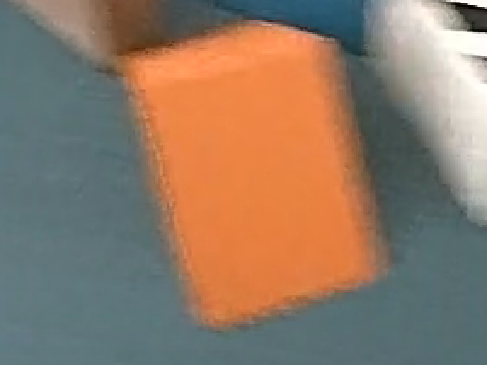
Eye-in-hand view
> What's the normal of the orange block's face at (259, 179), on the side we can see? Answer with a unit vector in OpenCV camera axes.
x=0.17, y=0.23, z=-0.96
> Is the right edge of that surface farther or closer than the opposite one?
Farther
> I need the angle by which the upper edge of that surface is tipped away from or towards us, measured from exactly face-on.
Towards by 13 deg
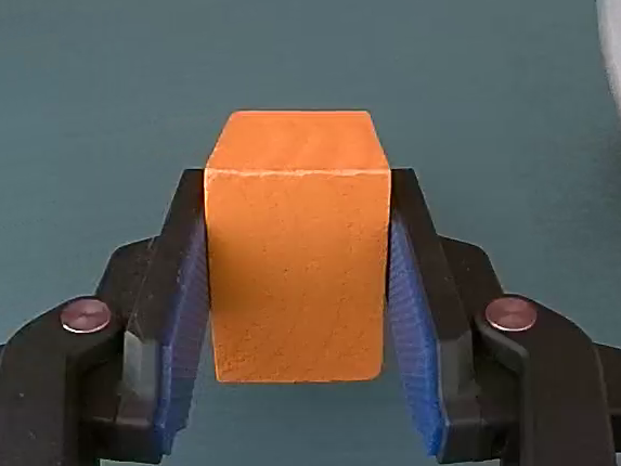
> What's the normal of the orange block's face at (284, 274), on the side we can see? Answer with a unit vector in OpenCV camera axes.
x=-0.01, y=0.41, z=-0.91
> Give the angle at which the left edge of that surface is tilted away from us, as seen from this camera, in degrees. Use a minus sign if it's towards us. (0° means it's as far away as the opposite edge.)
3
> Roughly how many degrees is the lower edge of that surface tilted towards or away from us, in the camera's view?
Away by 28 deg
